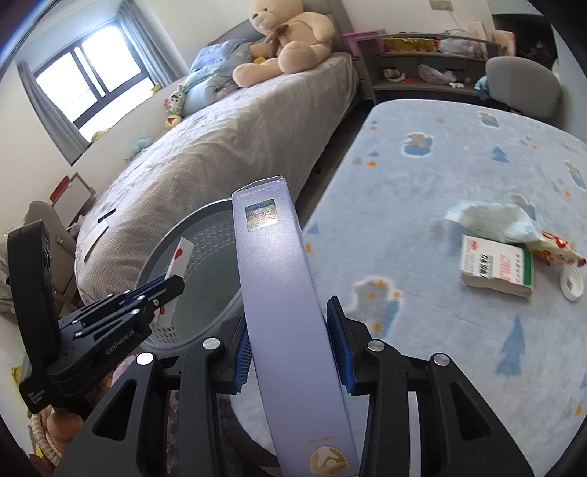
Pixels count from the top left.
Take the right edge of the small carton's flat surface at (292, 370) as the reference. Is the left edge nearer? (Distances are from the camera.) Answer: no
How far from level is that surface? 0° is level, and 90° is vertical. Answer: 14°
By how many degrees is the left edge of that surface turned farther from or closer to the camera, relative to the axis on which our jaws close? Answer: 8° farther
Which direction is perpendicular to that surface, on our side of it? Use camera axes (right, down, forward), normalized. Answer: [-0.14, -0.57, -0.81]
